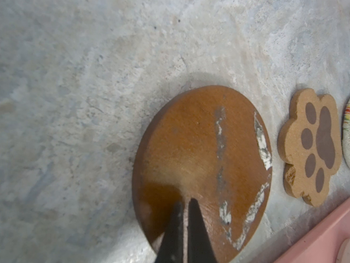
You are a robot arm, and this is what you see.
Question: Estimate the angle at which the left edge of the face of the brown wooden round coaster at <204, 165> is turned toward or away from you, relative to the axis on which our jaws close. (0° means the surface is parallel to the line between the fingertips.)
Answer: 32 degrees toward me.

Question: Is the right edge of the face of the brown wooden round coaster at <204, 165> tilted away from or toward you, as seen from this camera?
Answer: Away from me.

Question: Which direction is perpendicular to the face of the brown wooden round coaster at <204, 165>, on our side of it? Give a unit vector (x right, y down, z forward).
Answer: x=0.49, y=0.07, z=-0.87

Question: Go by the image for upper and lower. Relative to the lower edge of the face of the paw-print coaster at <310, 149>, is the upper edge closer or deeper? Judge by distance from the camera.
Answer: Closer.

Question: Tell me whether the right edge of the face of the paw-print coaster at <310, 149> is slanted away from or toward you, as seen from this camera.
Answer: Away from me.

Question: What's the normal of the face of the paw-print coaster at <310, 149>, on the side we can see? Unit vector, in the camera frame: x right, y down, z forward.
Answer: x=0.46, y=0.09, z=-0.88

